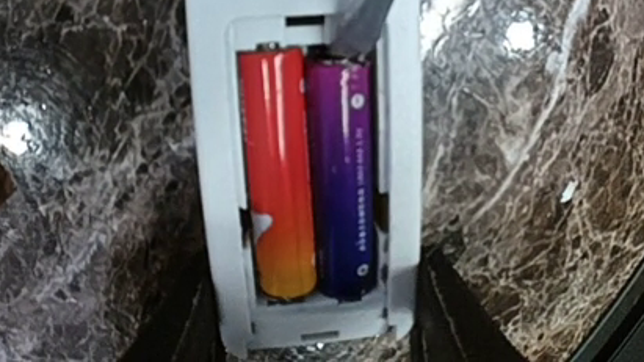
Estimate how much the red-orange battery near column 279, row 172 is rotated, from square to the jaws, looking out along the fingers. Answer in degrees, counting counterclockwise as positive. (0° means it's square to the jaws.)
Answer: 2
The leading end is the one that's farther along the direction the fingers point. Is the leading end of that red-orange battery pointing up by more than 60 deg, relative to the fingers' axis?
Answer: yes
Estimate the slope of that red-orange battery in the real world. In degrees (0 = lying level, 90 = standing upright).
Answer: 3 deg
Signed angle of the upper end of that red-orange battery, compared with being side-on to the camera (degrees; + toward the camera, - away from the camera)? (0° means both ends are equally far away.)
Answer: 24
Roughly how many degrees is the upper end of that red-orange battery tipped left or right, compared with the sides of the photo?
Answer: left by 4 deg
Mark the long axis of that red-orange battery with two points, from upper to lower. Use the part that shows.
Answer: column 270, row 45 and column 289, row 299
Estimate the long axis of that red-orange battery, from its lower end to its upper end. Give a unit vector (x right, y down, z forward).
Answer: [-0.05, -0.91, -0.41]
